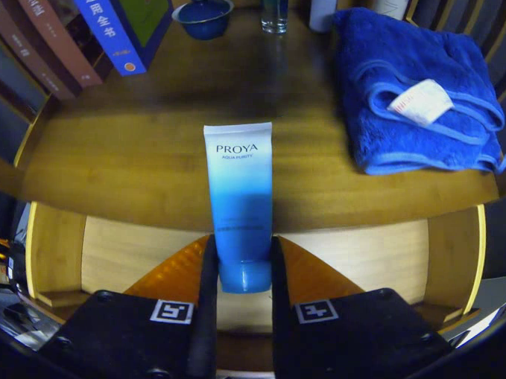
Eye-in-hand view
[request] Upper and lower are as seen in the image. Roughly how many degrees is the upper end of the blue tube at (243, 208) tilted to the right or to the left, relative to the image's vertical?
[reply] 2 deg to the left.
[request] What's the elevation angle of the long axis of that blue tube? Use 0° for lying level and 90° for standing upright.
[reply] 27 deg.
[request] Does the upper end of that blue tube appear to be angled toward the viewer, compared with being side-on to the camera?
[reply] Yes.
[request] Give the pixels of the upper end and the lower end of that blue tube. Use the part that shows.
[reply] (240, 123) and (246, 292)
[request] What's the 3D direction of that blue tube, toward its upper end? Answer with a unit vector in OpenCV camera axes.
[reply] [-0.03, -0.98, -0.20]
